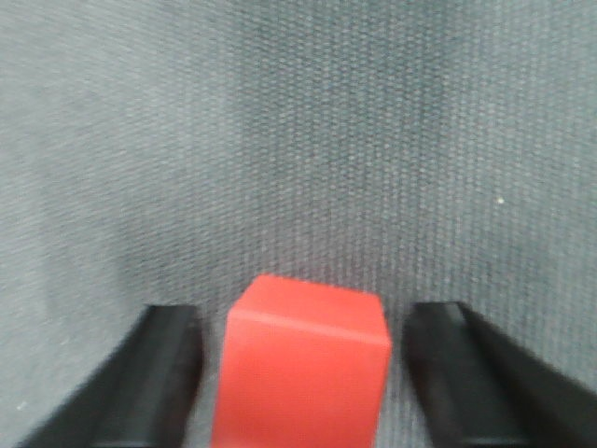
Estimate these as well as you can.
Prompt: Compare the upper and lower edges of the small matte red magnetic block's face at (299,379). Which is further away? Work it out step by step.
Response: Normal (right, down, forward): (-0.11, 0.10, -0.99)
Result: lower

